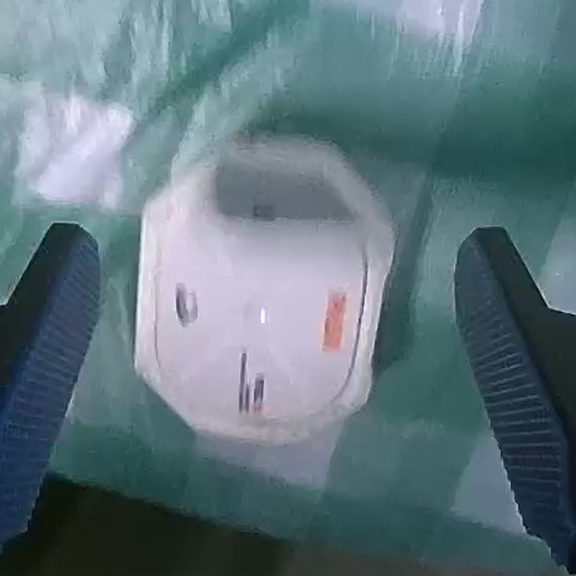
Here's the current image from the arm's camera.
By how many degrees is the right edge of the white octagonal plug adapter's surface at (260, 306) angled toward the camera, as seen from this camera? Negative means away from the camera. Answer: 6
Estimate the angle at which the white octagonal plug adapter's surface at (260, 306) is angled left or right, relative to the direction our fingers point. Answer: 5° left
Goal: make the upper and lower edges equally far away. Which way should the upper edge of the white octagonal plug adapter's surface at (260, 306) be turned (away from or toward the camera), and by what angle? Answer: turn it 23° away from the camera
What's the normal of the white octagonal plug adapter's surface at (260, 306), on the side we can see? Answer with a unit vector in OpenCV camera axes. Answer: x=-0.07, y=0.37, z=-0.93
